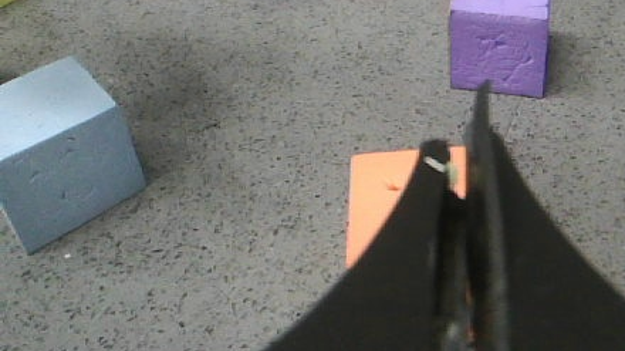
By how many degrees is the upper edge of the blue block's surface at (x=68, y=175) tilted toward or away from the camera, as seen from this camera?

Toward the camera by 35°.

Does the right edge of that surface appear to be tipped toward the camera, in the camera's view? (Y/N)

N

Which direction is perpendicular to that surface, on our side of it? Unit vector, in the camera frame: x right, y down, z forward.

x=0.58, y=0.52, z=-0.63

